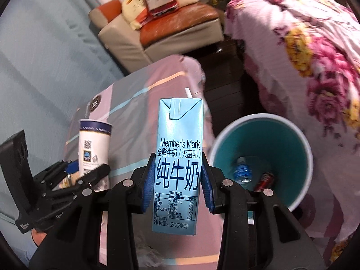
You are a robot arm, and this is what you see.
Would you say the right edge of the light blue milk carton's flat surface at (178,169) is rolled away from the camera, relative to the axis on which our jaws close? no
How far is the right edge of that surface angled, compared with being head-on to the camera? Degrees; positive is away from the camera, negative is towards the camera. -8
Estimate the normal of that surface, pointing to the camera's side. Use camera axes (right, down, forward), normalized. [-0.13, -0.16, -0.98]
